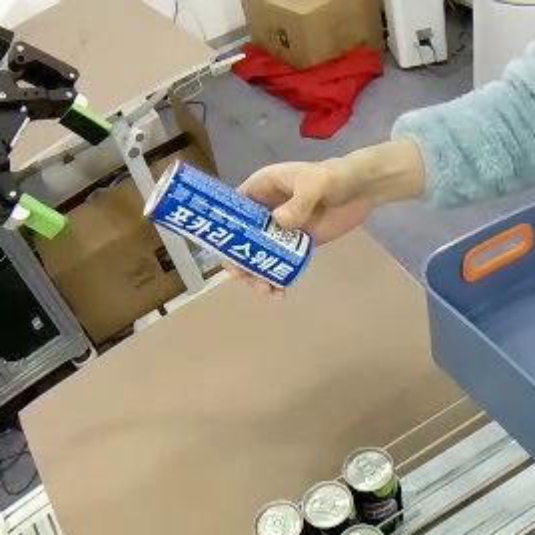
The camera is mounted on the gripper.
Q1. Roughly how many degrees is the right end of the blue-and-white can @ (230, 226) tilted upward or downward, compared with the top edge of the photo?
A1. Down by 30 degrees.

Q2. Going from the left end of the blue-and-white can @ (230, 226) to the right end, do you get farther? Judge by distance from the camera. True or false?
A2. True.

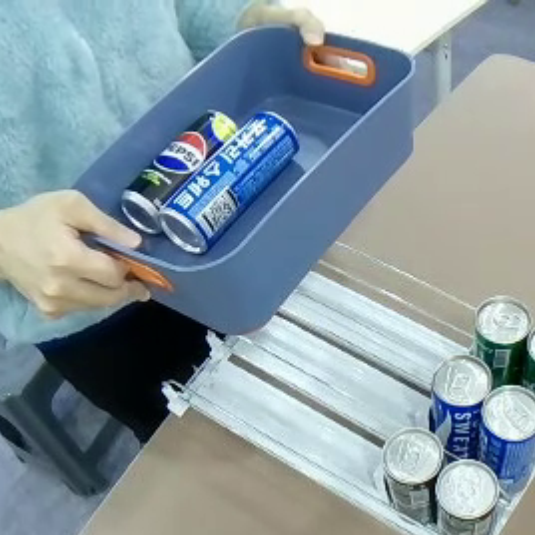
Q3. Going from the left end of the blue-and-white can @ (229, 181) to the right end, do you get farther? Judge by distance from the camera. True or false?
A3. True.

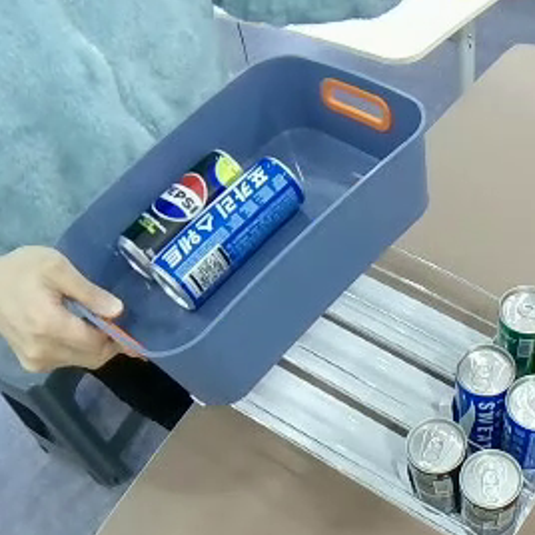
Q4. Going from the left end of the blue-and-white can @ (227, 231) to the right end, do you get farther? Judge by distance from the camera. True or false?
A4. True.

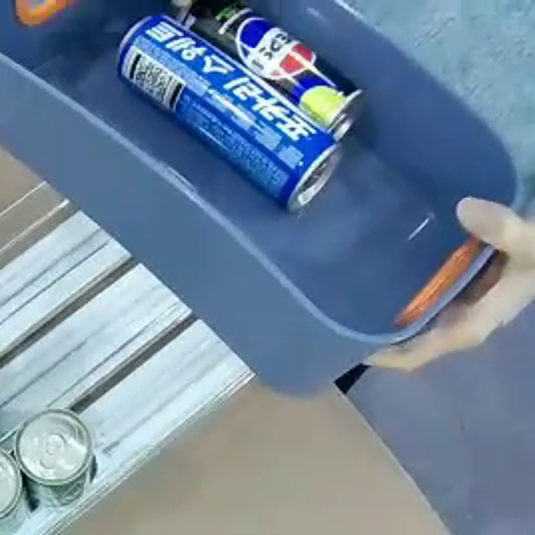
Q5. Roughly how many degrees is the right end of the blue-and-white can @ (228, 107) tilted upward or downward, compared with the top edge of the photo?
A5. Down by 39 degrees.

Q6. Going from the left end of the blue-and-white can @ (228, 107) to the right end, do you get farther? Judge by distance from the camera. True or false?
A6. False.

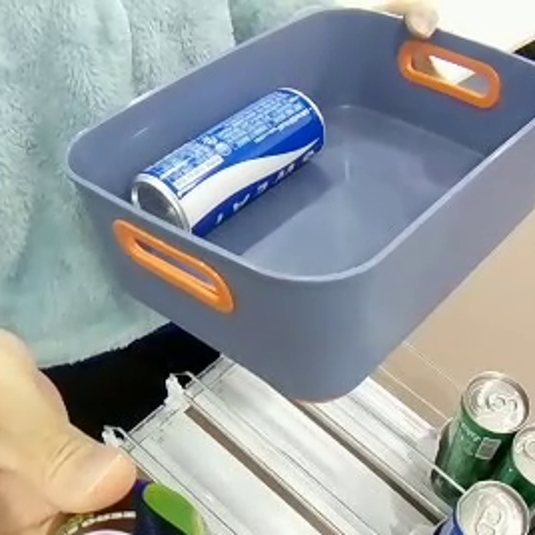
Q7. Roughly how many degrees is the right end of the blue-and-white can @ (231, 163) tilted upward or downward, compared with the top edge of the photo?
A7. Up by 32 degrees.

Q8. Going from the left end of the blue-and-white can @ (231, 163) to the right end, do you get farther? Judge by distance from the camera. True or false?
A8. True.

